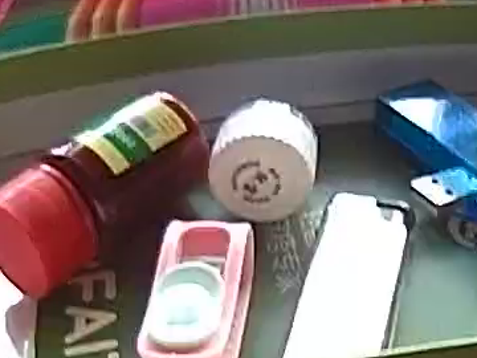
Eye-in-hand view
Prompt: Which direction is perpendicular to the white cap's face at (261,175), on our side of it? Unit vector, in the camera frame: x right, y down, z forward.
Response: (-0.11, 0.51, -0.85)

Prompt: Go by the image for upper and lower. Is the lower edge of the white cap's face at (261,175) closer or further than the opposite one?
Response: Further

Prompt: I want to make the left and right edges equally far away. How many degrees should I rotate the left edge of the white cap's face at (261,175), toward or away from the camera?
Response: Turn it toward the camera by 6 degrees

